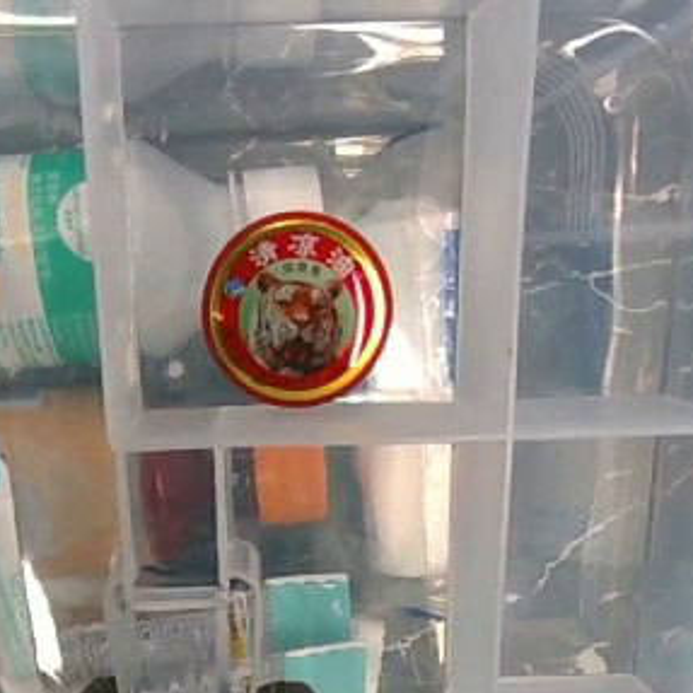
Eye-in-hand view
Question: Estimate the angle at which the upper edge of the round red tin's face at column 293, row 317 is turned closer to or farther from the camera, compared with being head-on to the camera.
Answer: Closer by 4 degrees

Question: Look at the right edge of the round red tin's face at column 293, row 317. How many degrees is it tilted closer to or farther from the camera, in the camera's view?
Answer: Farther by 3 degrees

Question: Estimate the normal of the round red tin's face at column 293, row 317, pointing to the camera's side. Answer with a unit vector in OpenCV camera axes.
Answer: x=0.10, y=0.09, z=-0.99

